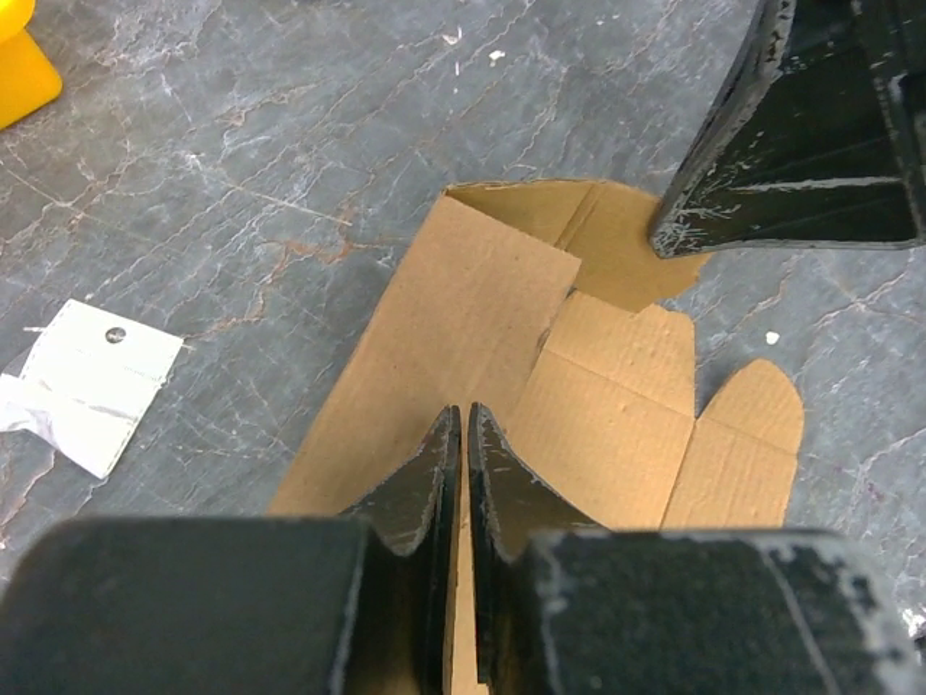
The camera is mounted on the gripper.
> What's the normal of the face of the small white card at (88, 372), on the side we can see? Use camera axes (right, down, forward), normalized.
[0.30, -0.37, -0.88]
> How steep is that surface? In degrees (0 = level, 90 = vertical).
15 deg.
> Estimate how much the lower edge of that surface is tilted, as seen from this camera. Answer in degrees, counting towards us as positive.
20
